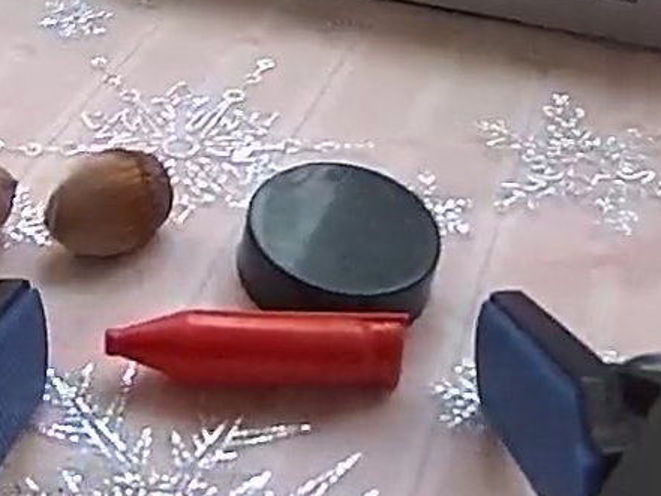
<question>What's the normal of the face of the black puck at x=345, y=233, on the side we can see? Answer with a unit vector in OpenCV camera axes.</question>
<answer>(0.12, -0.75, -0.65)</answer>
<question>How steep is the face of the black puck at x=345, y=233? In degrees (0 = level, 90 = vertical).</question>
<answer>3°.</answer>
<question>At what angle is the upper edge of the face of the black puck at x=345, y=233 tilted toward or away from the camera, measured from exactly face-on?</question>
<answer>50° away from the camera.</answer>
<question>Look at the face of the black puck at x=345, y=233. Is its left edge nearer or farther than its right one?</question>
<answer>Nearer.</answer>
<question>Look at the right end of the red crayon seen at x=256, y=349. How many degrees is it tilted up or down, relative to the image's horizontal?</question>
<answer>1° down.</answer>
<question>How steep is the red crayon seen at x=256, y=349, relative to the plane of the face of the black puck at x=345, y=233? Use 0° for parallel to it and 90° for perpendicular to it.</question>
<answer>3°.</answer>
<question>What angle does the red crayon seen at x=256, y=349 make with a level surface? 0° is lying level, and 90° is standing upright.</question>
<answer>0°.</answer>
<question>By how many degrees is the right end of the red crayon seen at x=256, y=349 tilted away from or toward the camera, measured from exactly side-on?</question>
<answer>2° away from the camera.</answer>
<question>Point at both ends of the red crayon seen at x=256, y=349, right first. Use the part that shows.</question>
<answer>x=408, y=350 and x=105, y=345</answer>
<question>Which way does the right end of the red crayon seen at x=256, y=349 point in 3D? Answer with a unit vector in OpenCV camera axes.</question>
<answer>(0.99, 0.02, 0.10)</answer>
